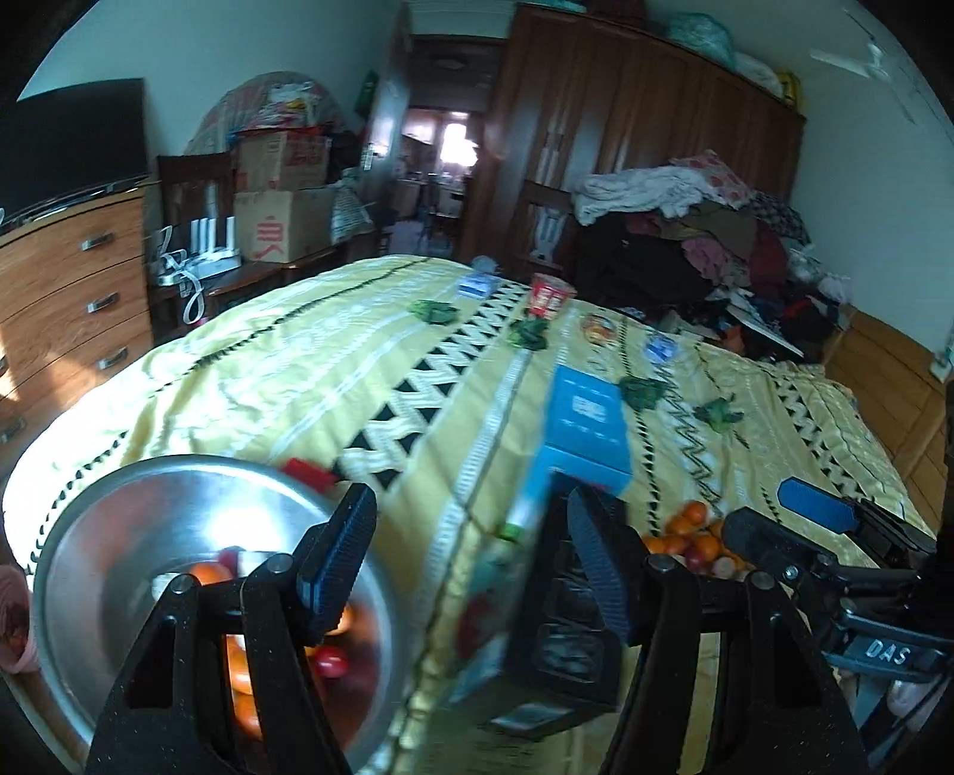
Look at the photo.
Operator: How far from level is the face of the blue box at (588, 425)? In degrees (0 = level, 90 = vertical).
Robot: 2°.
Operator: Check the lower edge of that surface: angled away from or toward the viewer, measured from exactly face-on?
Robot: Toward.
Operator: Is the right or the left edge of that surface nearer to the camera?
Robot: Left.
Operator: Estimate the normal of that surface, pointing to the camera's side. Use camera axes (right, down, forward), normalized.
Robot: (0.26, -0.83, -0.50)
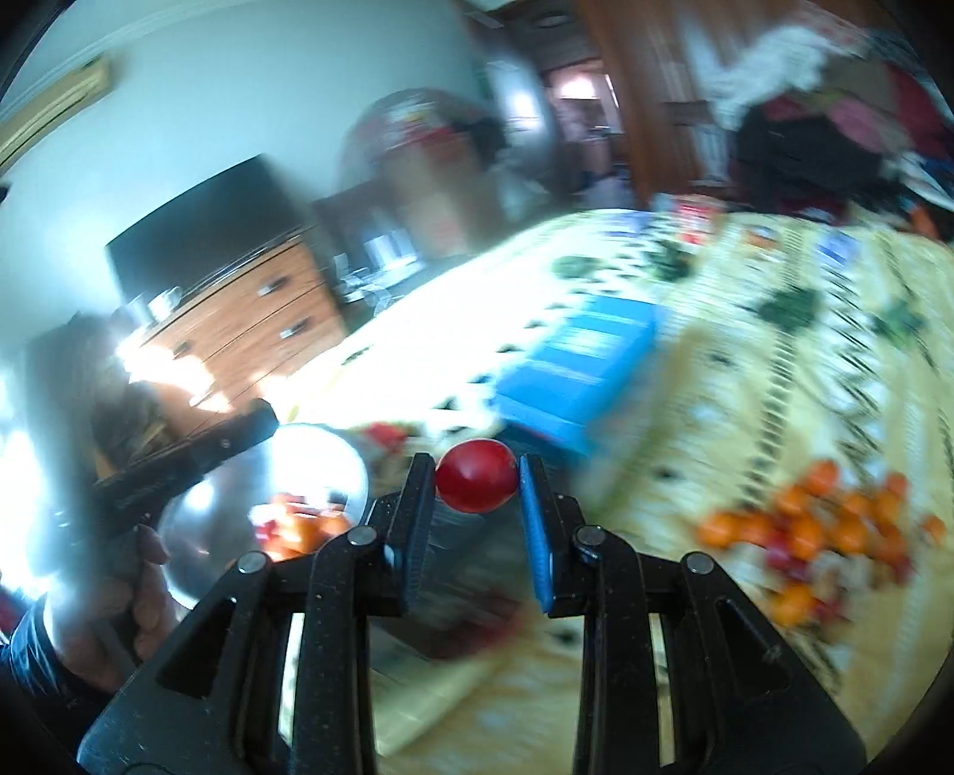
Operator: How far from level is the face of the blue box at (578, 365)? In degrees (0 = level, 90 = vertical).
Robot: 1°.
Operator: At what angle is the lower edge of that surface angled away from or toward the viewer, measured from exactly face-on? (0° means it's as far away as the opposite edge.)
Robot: Toward by 54°.
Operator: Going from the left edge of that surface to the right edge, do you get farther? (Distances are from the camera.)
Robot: No.
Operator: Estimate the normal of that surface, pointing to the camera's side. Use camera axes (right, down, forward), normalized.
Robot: (-0.26, -0.77, -0.58)
